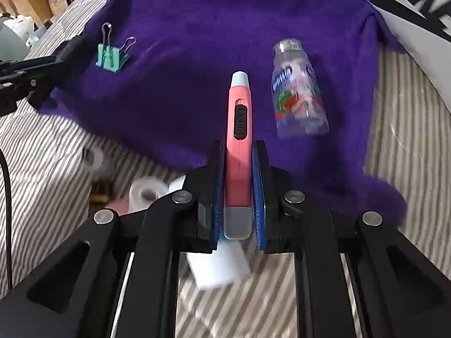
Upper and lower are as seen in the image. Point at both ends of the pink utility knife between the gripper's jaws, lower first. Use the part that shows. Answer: (238, 239) and (239, 71)
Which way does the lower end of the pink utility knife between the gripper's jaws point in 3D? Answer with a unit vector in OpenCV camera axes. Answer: x=-0.03, y=0.97, z=-0.26
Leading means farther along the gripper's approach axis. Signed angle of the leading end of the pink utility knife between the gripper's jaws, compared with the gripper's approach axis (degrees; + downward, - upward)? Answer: -41
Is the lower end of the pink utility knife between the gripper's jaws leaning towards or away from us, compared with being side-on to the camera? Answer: Towards.
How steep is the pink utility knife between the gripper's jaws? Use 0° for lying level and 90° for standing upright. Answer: 2°.
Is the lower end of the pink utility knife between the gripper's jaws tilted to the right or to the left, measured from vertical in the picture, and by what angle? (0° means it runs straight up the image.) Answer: Left by 1°.
